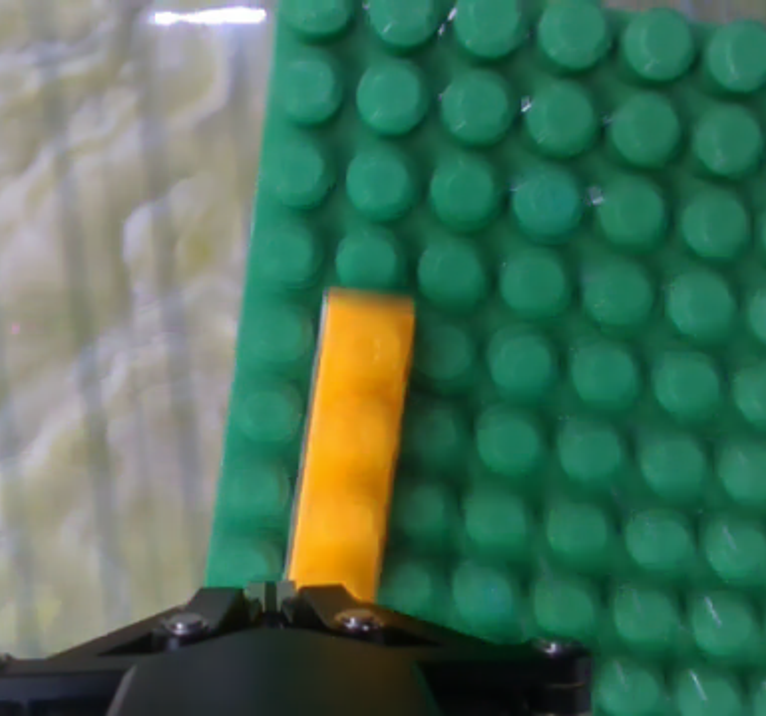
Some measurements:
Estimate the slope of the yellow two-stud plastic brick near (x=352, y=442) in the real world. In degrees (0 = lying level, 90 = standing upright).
2 deg
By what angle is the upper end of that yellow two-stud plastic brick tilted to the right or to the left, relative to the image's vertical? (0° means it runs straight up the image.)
8 deg right
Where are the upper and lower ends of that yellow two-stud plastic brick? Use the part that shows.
(x=374, y=296) and (x=330, y=593)
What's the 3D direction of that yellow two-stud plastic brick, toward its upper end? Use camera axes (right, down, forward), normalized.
x=0.15, y=-0.99, z=-0.03
